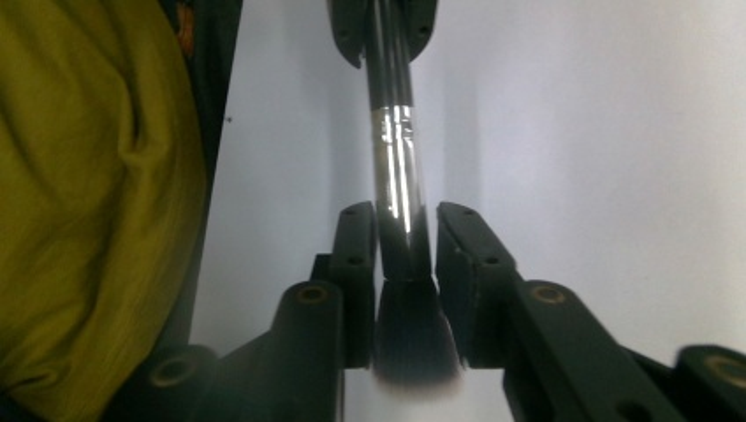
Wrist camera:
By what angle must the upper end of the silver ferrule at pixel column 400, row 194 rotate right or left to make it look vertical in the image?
turn it 8 deg right

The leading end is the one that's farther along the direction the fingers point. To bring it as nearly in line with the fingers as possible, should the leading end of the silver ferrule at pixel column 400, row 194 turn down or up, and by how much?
turn it 70 deg down

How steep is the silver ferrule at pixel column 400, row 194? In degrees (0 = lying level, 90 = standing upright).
5 deg

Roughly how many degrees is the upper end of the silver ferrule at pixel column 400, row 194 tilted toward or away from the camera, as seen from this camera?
4 deg away from the camera

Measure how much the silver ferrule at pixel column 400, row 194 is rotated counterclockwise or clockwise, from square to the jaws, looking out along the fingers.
8 deg counterclockwise

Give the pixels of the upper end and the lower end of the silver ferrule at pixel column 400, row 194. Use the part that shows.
column 388, row 106 and column 411, row 280

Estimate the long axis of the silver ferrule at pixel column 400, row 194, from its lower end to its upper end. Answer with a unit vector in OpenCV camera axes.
x=-0.13, y=-0.99, z=0.03

